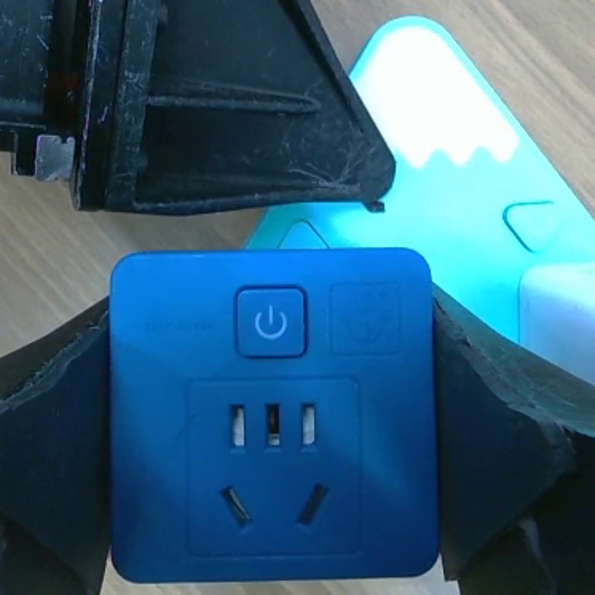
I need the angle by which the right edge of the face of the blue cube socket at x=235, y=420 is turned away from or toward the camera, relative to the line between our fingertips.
away from the camera by 1°
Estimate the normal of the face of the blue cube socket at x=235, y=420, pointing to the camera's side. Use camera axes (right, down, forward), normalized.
[0.01, 0.03, -1.00]
